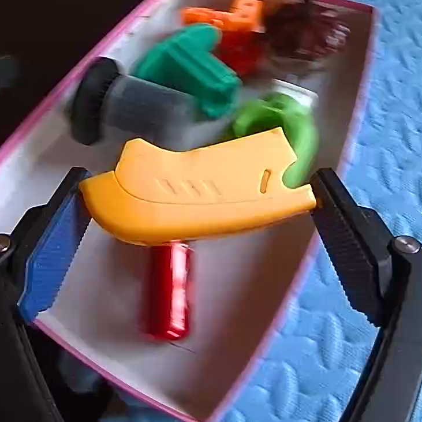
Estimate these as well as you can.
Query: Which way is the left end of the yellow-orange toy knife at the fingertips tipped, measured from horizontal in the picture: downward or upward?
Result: Down
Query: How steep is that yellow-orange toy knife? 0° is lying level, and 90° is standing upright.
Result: 7°
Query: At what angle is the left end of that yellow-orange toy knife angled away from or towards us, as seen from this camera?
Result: 6° towards
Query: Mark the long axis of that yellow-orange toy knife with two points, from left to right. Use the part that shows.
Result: (82, 209) and (309, 169)
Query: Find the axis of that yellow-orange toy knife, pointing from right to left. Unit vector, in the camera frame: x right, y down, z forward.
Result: x=-0.97, y=0.19, z=-0.13
